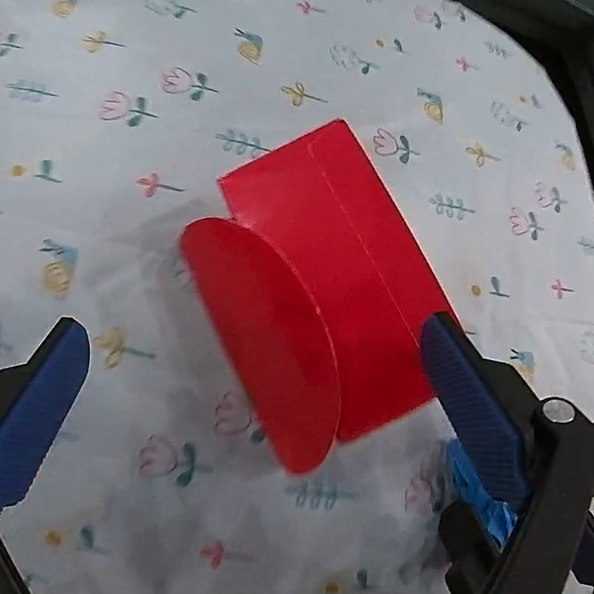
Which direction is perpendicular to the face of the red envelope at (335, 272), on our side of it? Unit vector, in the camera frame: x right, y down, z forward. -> (-0.08, -0.11, -0.99)
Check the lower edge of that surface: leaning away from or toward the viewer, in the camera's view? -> toward the viewer
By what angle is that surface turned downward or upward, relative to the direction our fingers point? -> 35° upward
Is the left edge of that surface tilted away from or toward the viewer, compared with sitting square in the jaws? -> away from the viewer
